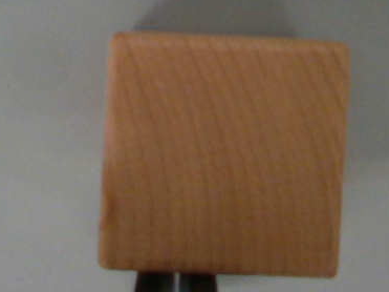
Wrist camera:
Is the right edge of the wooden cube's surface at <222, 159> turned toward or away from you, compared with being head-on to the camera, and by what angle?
5 deg away from me
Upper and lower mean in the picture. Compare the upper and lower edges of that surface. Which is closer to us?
the upper edge
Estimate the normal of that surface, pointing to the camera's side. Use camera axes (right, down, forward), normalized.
(0.04, 0.18, -0.98)
